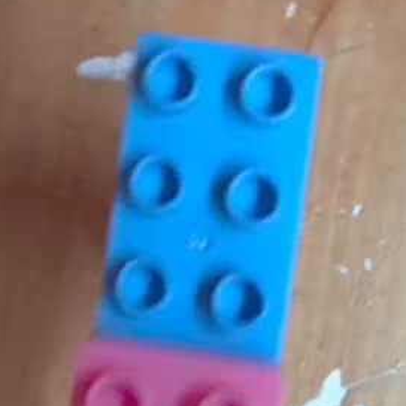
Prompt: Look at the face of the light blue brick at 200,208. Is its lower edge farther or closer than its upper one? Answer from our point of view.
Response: Closer

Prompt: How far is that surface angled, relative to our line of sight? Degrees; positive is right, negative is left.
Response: -1

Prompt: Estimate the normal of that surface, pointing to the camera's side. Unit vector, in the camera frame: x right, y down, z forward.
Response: [-0.02, -0.18, -0.98]

